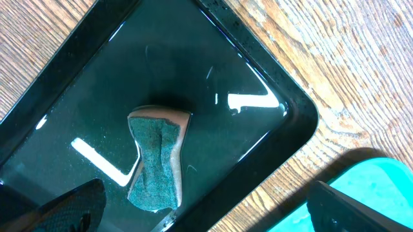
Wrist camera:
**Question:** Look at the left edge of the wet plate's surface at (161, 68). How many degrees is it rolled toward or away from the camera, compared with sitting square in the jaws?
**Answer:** toward the camera by 4 degrees

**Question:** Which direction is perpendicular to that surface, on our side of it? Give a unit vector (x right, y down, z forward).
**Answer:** [0.07, 0.27, -0.96]

